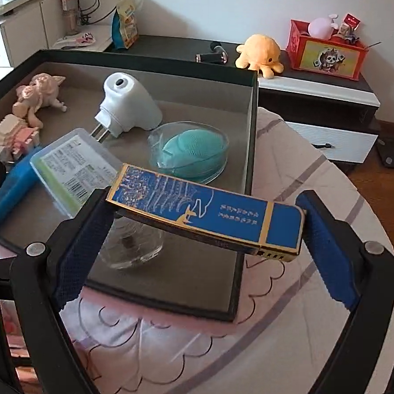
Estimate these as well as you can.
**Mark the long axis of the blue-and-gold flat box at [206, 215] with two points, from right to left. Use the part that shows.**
[303, 238] and [110, 184]

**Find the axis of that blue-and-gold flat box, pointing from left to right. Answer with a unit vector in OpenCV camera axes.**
(0.94, 0.26, -0.23)

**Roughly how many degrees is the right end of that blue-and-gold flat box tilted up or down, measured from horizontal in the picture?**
down by 16°

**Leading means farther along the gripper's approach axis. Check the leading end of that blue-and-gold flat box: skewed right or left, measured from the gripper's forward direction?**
left

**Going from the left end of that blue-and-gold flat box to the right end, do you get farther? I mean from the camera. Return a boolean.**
false

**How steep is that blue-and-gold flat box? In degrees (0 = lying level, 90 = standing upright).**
5°

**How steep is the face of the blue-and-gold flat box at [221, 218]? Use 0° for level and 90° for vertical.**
9°

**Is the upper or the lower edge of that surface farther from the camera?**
upper

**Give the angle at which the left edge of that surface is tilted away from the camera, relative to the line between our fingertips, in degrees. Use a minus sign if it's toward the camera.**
4

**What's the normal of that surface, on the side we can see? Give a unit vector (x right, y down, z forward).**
(-0.08, -0.52, -0.85)

